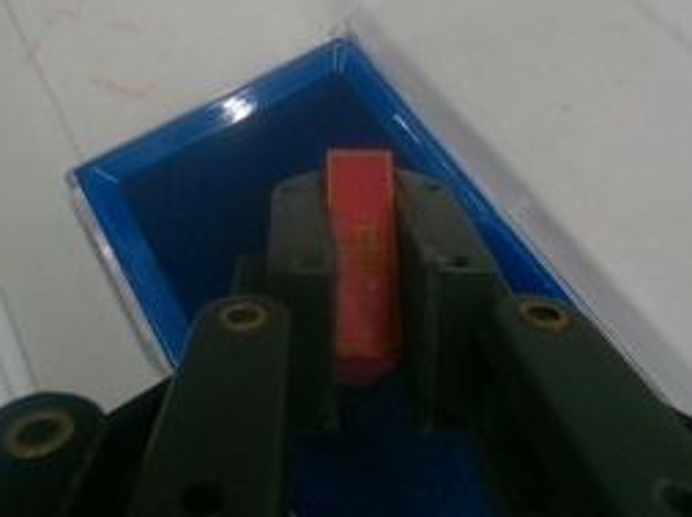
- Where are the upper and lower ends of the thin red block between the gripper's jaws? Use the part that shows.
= (358, 147) and (372, 384)
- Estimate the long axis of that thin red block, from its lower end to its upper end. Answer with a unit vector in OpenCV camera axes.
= (-0.04, -0.94, 0.33)
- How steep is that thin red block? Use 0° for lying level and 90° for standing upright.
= 0 degrees
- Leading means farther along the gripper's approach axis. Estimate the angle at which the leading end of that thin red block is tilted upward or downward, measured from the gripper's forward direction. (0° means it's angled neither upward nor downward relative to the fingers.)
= Up by 46 degrees
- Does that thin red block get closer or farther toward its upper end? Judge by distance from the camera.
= Farther
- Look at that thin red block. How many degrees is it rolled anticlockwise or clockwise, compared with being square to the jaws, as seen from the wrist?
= Anticlockwise by 1 degree
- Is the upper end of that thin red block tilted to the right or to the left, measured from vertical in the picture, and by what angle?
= Left by 4 degrees
